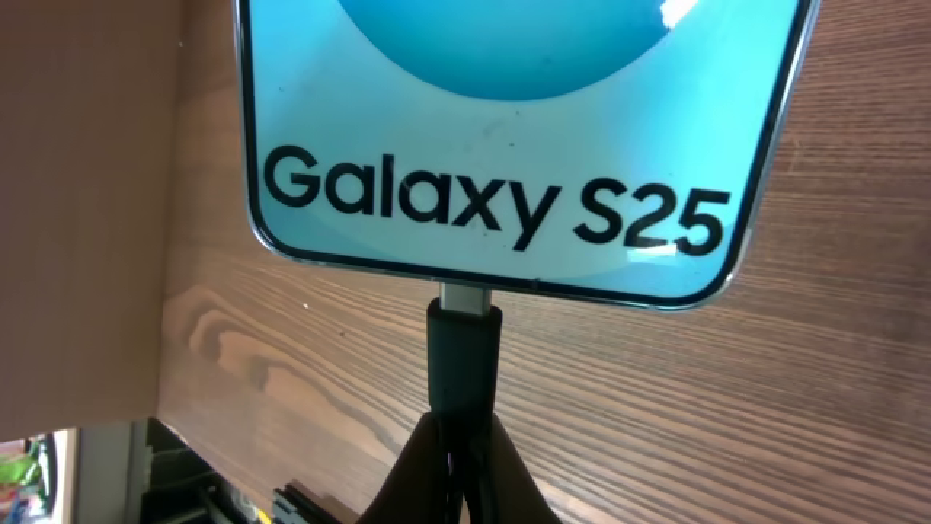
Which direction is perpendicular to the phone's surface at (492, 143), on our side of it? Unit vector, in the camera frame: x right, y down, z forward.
(-0.15, 0.28, -0.95)
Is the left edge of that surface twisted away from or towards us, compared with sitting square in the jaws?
Away from us.
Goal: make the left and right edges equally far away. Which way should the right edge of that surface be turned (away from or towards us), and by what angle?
Turn it 6 degrees away from us.
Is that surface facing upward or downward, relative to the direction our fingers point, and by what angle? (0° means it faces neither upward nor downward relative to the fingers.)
8 degrees upward.
